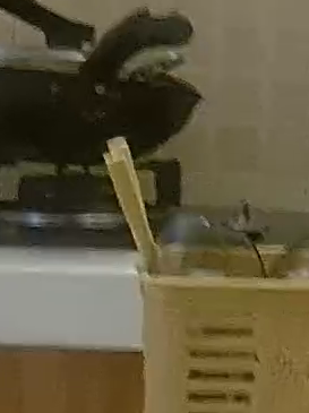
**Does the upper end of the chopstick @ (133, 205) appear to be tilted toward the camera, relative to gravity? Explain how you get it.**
Ends: upper (111, 138); lower (154, 272)
Axis, lower to upper (right, down, forward): (-0.26, -0.89, -0.38)
Up: (0.00, -0.99, -0.12)
Result: Yes

